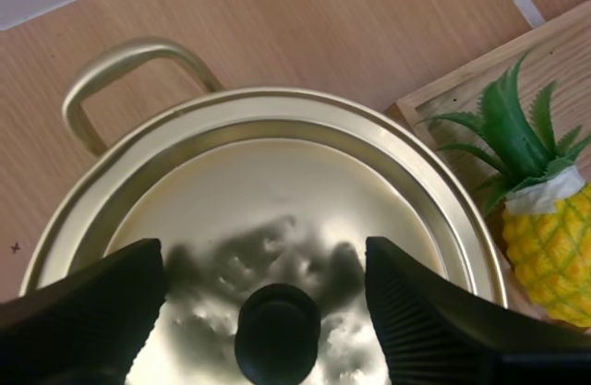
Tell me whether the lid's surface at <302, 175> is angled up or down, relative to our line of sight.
up
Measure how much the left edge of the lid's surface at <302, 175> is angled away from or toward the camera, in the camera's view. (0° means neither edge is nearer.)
toward the camera by 6°
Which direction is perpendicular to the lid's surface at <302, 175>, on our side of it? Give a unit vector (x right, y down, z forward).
x=0.08, y=-0.15, z=-0.99
